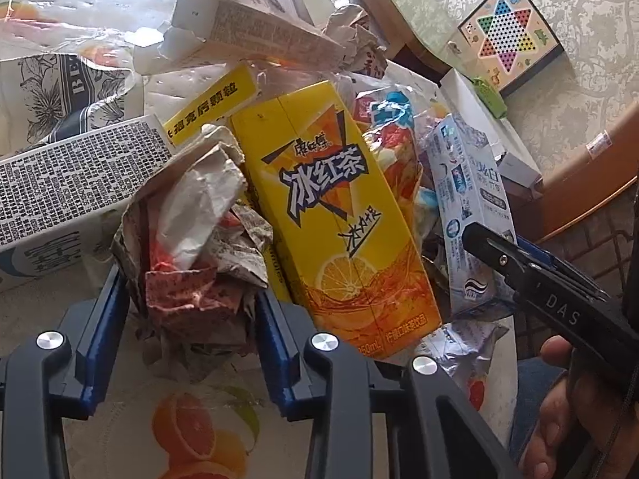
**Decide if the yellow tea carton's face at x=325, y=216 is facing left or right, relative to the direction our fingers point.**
Left.

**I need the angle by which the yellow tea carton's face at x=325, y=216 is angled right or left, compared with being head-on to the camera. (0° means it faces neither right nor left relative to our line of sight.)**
10° right.

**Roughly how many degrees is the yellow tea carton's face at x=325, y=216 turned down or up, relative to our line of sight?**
12° up.

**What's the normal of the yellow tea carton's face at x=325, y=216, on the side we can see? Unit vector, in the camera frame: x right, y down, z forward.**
x=0.15, y=-0.15, z=-0.98

